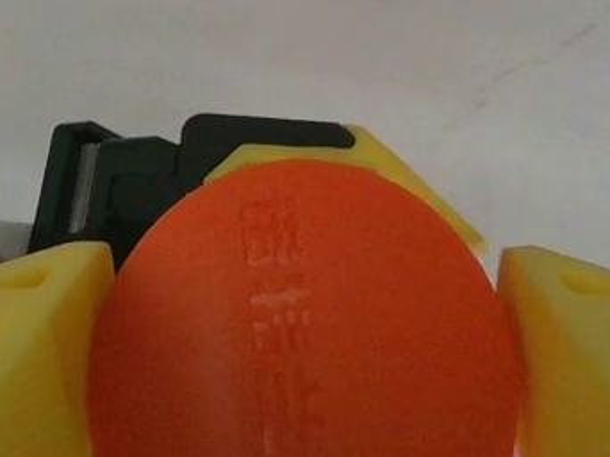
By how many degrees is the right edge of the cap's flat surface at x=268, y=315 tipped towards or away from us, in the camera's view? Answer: towards us by 5°
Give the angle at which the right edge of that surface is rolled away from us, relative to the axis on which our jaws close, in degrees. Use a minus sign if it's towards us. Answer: -3
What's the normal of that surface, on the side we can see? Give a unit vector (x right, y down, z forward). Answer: (-0.04, -0.09, -1.00)
